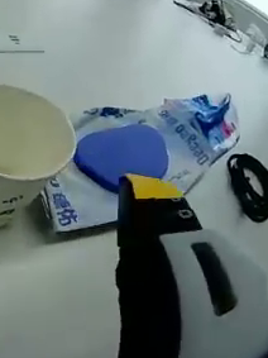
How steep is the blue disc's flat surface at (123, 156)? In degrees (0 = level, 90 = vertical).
1°
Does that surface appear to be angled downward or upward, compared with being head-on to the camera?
up
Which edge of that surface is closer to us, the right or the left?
left
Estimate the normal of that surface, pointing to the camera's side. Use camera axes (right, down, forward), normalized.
[0.49, -0.55, -0.68]
